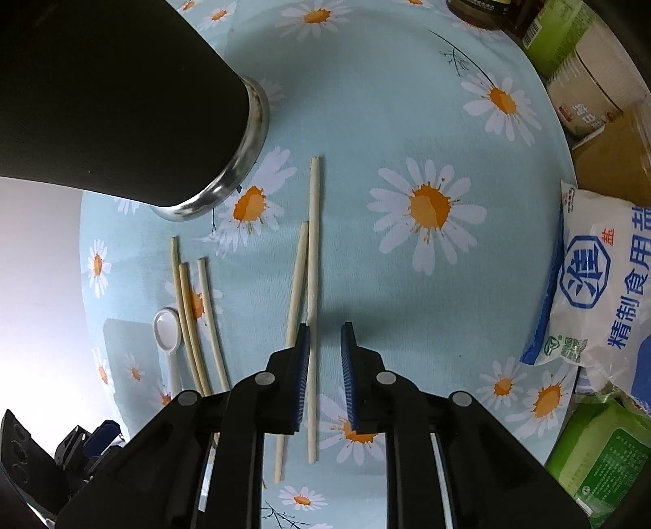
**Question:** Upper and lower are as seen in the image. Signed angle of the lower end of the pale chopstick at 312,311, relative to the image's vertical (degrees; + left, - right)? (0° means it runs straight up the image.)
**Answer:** 1

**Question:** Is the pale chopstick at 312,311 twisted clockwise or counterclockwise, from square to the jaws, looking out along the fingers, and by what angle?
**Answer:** clockwise by 1 degree

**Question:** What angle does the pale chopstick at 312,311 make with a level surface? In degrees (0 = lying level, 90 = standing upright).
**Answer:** 0 degrees

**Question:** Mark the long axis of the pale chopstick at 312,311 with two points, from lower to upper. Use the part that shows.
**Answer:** 312,463 and 315,156

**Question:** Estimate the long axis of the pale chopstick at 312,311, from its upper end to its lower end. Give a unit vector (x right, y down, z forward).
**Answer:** [-0.02, 1.00, 0.03]

